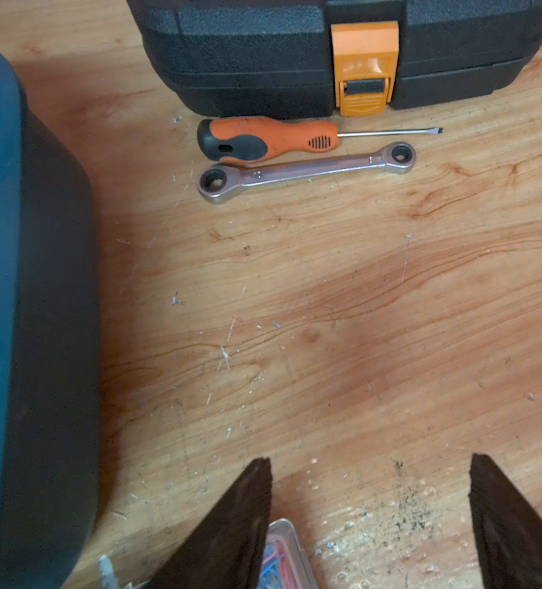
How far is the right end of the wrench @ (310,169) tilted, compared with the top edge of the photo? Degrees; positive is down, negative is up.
-8

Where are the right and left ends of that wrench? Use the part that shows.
(415,154) and (196,185)

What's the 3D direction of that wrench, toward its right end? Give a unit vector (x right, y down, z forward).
(0.97, -0.17, -0.17)

